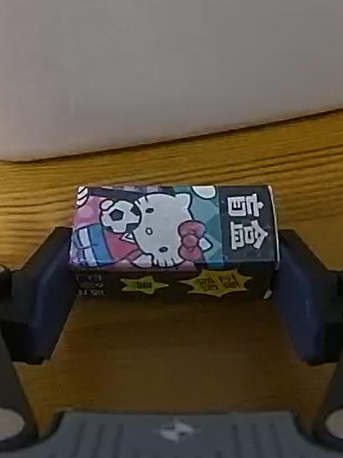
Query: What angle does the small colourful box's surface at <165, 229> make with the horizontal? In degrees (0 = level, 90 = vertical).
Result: 1°
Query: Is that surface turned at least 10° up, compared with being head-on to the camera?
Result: yes
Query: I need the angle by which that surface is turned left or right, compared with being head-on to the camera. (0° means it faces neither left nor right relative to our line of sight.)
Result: 0°
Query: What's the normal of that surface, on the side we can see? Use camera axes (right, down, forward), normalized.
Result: (0.01, -0.51, -0.86)
